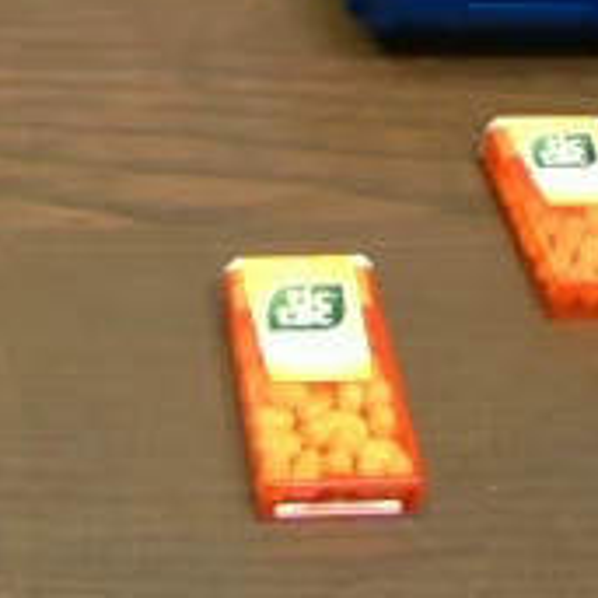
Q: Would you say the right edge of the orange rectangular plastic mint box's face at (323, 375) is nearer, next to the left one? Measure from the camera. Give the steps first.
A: Normal (right, down, forward): x=0.12, y=-0.61, z=-0.79
Result: no
